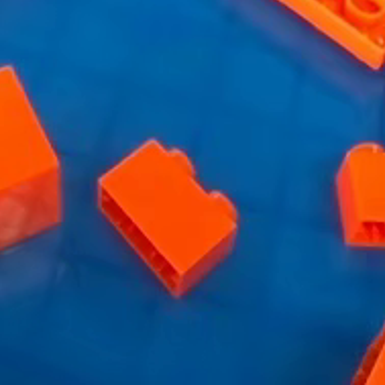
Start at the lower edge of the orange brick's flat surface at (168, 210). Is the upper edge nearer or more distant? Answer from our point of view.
More distant
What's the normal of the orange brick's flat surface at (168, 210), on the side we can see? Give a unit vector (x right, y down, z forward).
[0.10, -0.43, -0.90]
